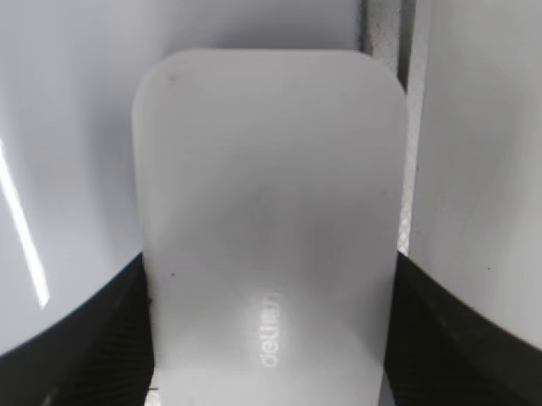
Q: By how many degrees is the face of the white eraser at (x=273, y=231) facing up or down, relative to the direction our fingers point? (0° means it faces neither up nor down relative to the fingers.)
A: 7 degrees up
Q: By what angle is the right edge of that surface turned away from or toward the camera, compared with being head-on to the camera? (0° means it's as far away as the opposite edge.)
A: 2 degrees away
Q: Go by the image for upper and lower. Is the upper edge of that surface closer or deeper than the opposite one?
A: closer
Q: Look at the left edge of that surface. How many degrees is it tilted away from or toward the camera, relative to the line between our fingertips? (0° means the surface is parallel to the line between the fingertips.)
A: 0 degrees
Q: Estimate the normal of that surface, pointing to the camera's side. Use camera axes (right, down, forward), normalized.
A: x=0.02, y=0.34, z=-0.94
